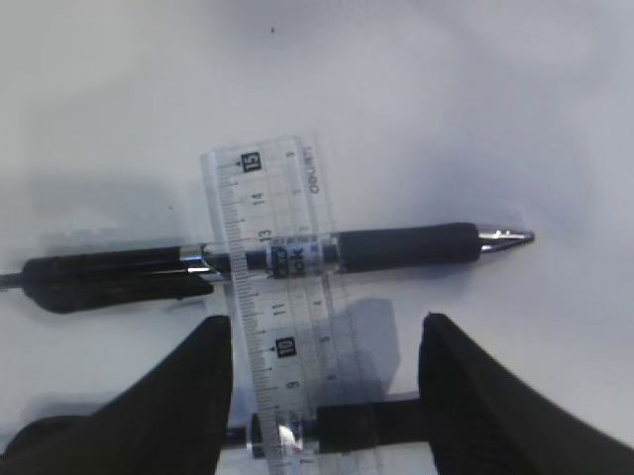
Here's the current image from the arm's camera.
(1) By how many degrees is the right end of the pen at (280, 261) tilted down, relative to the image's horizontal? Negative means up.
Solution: -6
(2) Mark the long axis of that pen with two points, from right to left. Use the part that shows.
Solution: (534, 233) and (0, 292)
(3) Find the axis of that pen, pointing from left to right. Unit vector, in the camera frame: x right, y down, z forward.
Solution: (0.99, -0.11, -0.02)
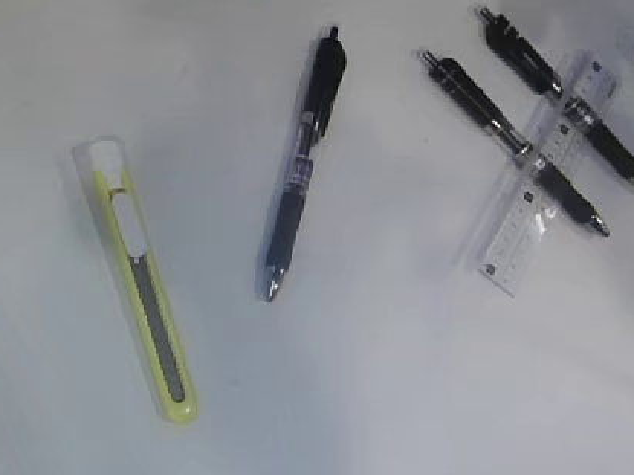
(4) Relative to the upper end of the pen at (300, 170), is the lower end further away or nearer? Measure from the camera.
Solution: nearer
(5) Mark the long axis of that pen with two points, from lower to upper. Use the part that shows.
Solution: (265, 301) and (338, 27)
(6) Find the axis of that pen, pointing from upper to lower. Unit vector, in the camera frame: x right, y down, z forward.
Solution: (-0.23, 0.90, -0.37)
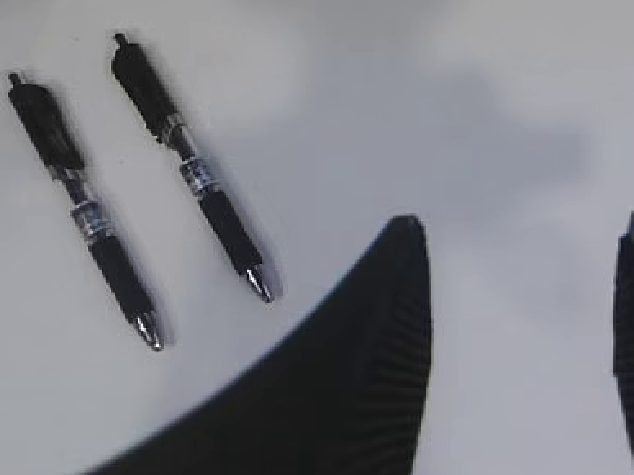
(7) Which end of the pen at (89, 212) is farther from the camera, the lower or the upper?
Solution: upper
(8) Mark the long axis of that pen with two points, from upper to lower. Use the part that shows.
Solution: (18, 71) and (157, 350)
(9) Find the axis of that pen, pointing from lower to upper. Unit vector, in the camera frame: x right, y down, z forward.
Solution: (-0.49, -0.83, 0.24)
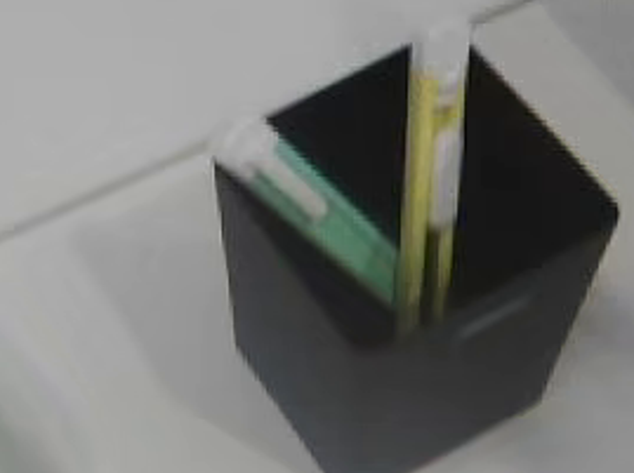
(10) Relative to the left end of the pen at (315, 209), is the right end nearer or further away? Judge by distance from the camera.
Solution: further away
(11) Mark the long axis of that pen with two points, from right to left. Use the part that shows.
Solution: (404, 286) and (225, 132)
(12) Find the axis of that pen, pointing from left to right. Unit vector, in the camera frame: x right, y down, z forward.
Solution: (0.59, 0.49, 0.64)
